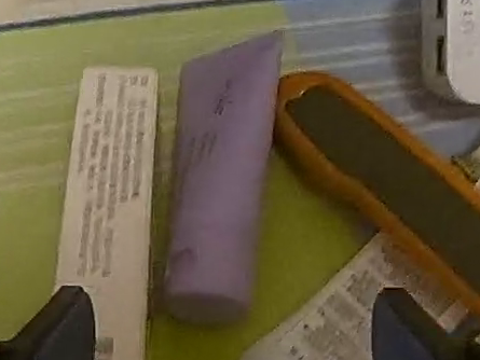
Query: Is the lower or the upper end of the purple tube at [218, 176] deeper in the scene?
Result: the upper end
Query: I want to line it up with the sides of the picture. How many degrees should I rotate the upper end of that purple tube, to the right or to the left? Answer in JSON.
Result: {"turn": "left", "degrees": 6}
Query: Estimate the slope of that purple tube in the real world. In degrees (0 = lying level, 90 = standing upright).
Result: 9 degrees
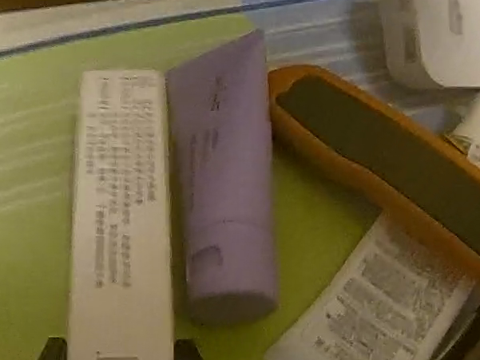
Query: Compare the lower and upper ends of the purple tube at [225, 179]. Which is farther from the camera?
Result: the upper end
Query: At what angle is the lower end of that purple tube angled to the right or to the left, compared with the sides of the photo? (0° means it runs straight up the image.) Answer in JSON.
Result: {"direction": "right", "degrees": 4}
